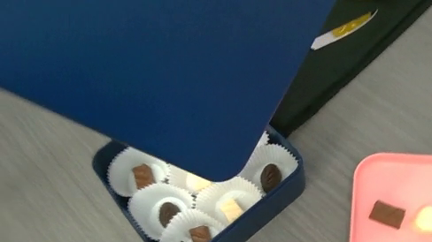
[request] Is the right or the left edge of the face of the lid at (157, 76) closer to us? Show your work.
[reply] Normal (right, down, forward): x=0.49, y=0.29, z=-0.82
Result: the left edge
